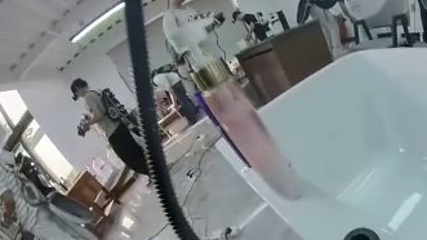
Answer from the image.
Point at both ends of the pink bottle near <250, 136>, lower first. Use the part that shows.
<296, 199> and <202, 66>
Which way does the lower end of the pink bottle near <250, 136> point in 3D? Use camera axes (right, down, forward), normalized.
x=0.59, y=0.79, z=0.18
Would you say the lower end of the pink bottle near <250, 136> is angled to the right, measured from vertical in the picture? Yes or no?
Yes
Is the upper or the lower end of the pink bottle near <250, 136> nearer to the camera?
The upper end
